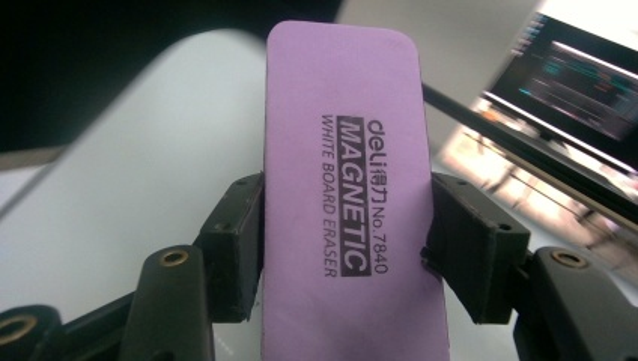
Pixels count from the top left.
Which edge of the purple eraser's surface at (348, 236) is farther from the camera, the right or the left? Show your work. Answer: Normal (right, down, forward): (0.09, -0.19, -0.98)
Result: Right.
